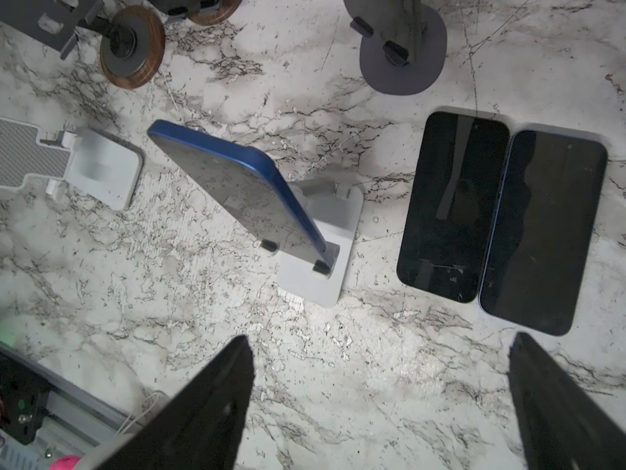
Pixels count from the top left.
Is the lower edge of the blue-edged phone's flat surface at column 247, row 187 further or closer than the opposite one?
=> further
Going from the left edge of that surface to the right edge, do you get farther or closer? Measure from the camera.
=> closer
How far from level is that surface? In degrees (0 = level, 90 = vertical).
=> 61 degrees
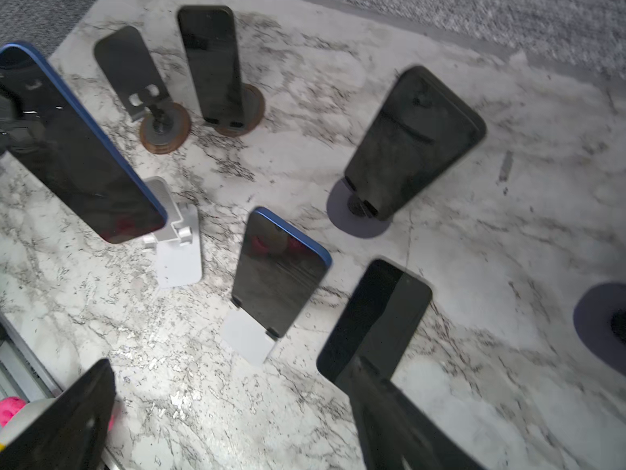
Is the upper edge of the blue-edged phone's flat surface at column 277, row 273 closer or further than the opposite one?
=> closer
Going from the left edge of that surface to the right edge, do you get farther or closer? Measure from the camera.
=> closer
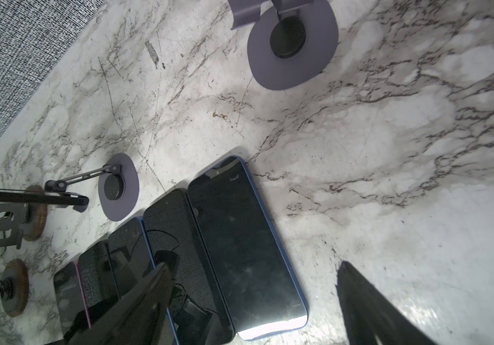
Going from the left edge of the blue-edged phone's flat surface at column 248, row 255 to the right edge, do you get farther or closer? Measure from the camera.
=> closer
